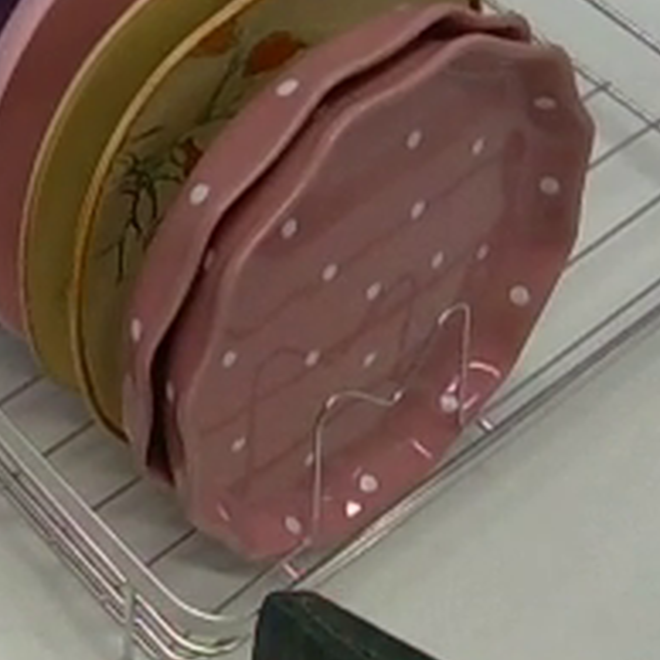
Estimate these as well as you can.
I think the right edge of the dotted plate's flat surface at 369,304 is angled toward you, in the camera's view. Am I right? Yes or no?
no
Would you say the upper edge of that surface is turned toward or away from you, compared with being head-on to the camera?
toward
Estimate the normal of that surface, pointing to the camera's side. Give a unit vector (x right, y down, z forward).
[0.75, 0.46, -0.48]
